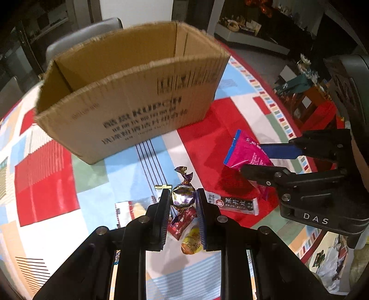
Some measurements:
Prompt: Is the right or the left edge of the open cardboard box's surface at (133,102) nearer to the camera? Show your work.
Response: Normal (right, down, forward): x=0.43, y=0.86, z=-0.28
Result: left

